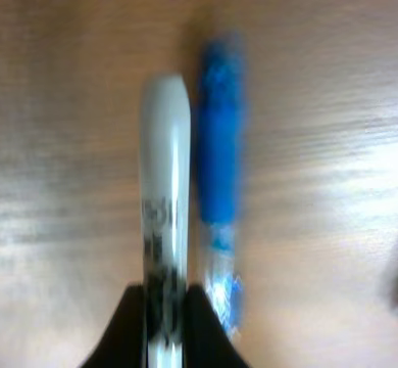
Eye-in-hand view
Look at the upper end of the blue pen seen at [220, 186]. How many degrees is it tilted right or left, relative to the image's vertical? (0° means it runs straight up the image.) Right by 1 degree
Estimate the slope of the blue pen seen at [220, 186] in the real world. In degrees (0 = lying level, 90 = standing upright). 1 degree
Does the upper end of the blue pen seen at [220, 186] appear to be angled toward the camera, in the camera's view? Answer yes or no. Yes
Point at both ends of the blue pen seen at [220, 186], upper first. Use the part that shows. [221, 37] and [218, 335]
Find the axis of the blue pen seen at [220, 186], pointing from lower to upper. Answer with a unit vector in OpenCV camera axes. [-0.03, -0.84, -0.55]
